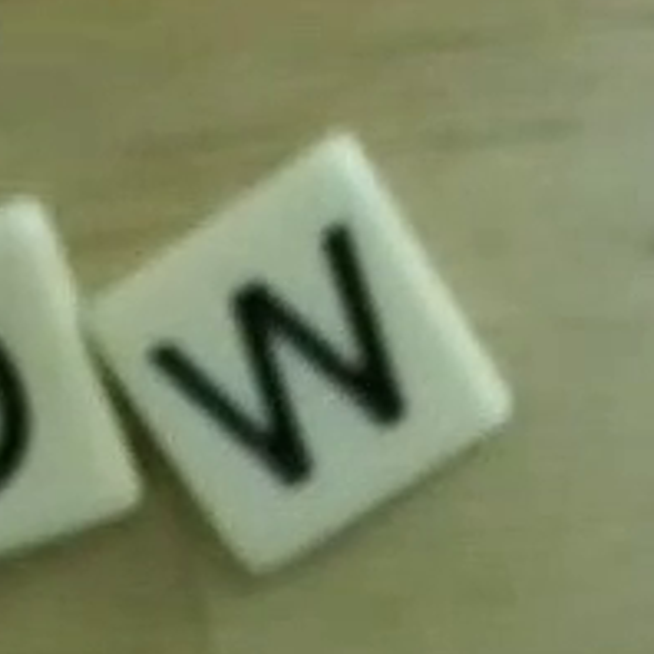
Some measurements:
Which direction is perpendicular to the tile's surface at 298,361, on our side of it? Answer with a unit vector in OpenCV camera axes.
(-0.08, 0.18, -0.98)
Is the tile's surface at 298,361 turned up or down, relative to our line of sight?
down
